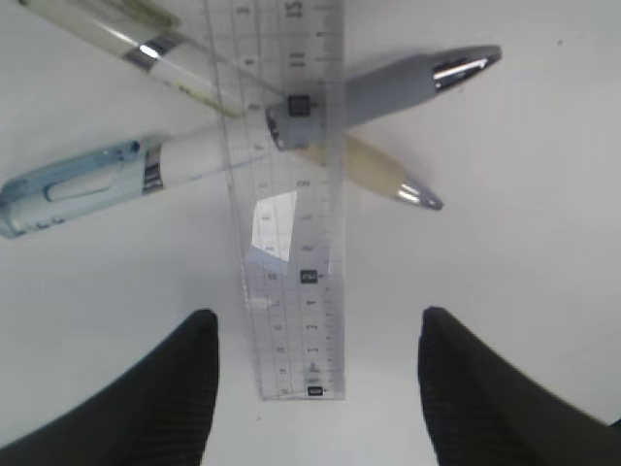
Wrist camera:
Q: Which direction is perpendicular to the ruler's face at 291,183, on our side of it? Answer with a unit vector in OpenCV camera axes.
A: (-0.06, 0.57, -0.82)
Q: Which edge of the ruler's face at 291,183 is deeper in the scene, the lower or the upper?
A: the lower edge
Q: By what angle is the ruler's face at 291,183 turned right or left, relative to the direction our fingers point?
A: left by 3°
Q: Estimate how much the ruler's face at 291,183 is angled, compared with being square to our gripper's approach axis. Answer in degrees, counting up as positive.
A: -12
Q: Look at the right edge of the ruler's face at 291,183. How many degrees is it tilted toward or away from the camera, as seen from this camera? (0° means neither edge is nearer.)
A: toward the camera by 6°
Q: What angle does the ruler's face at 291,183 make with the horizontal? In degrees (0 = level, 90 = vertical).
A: 15°
